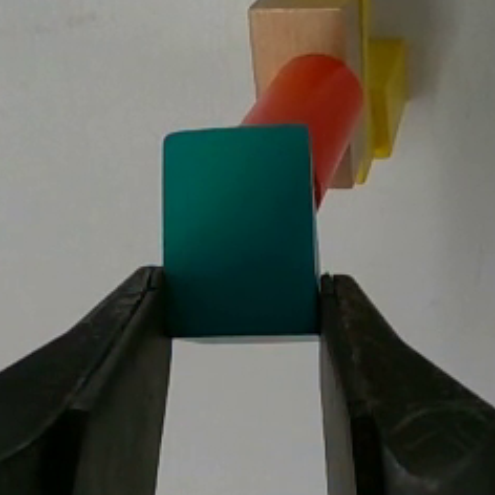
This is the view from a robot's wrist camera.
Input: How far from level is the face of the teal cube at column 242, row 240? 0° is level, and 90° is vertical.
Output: 35 degrees
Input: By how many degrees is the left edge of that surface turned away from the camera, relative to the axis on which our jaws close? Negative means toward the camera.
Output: 6
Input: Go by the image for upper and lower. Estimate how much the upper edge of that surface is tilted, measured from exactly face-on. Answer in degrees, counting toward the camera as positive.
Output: -3
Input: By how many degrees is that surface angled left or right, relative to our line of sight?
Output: 9 degrees left
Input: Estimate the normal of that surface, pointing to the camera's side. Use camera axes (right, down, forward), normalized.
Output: (-0.15, -0.04, -0.99)
